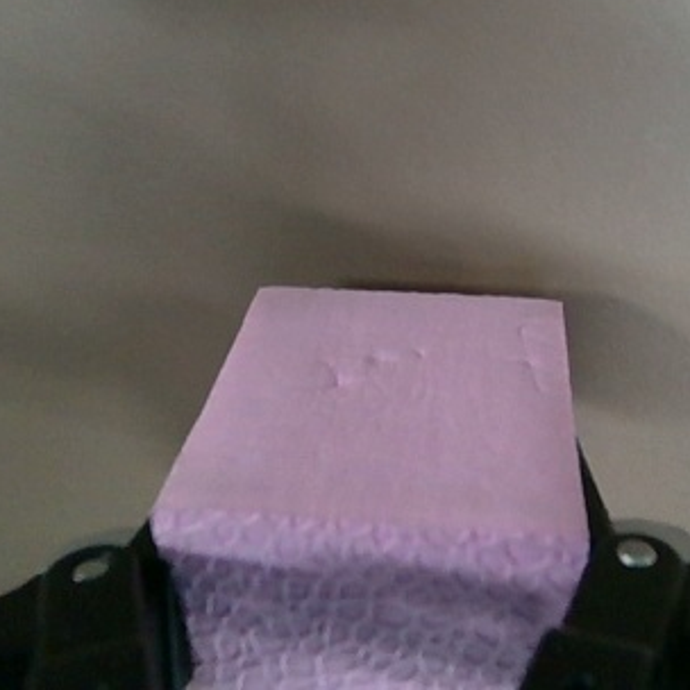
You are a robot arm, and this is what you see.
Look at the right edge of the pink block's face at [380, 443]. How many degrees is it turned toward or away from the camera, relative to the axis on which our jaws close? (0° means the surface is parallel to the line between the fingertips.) 1 deg away from the camera
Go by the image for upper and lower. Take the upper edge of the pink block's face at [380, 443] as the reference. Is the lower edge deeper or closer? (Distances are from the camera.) closer
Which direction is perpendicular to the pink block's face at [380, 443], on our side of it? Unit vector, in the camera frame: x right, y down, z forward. [-0.04, -0.84, -0.54]
